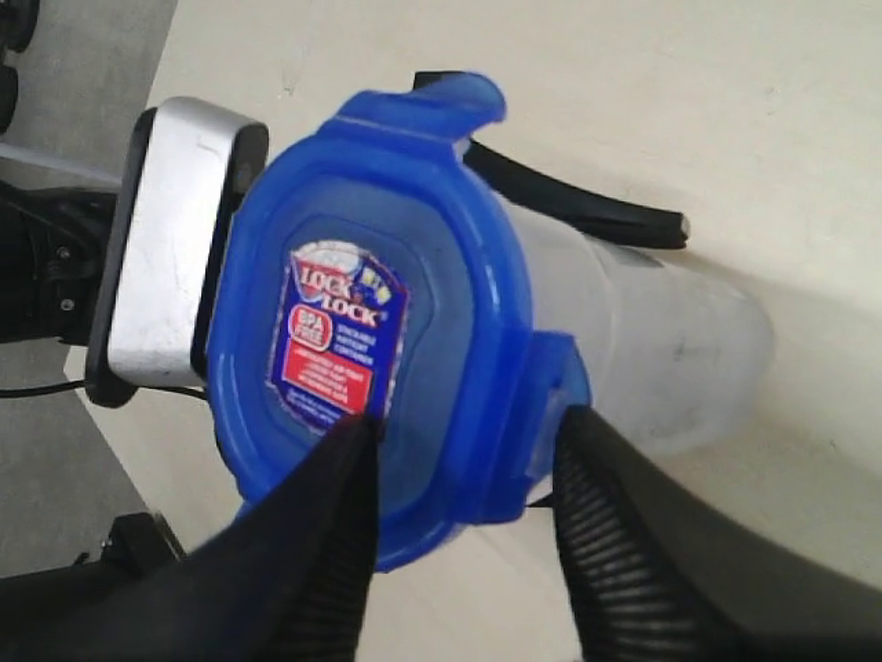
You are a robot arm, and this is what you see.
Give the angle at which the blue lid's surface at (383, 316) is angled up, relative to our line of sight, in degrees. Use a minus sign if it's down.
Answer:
-2
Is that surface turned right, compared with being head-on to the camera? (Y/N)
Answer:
N
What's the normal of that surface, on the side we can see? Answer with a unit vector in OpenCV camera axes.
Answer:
x=-0.64, y=0.05, z=-0.76
